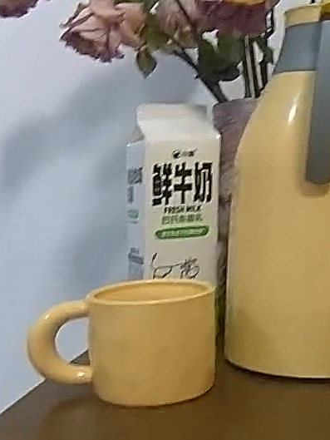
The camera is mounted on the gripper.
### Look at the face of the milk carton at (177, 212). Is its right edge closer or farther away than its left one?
farther away

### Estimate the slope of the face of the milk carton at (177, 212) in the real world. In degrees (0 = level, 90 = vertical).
88 deg

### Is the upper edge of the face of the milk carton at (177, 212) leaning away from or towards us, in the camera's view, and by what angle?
towards by 1 deg

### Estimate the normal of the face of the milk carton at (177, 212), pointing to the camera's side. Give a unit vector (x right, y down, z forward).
(0.23, 0.03, -0.97)

